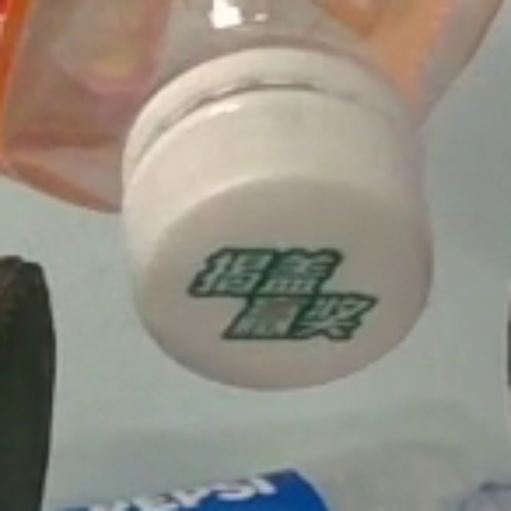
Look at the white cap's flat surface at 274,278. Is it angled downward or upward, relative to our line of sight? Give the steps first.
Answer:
Normal (right, down, forward): [0.12, 0.62, -0.78]
Result: Down
